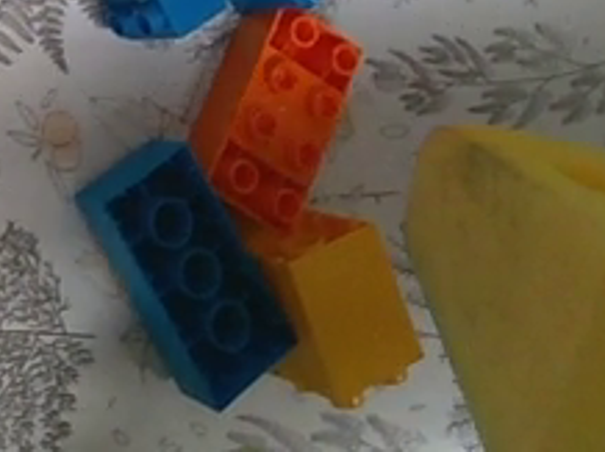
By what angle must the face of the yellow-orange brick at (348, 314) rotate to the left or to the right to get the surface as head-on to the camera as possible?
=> Turn it 37° left
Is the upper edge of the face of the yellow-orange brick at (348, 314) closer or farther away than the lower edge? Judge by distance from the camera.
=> Closer
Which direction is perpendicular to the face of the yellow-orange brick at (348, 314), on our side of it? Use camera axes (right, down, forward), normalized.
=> (0.57, 0.14, -0.81)
